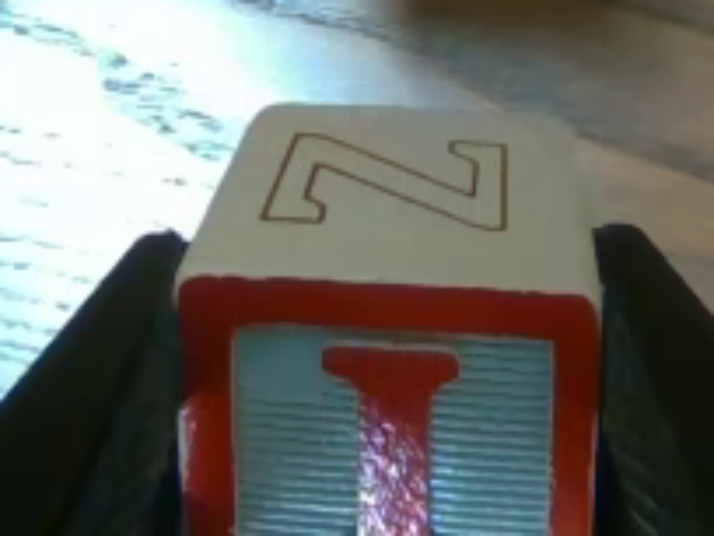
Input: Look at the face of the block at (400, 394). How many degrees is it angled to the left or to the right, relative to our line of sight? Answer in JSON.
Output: {"direction": "left", "degrees": 2}
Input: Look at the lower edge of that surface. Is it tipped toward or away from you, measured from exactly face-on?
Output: away
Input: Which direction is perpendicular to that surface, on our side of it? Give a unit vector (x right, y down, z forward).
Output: x=-0.06, y=0.49, z=-0.87
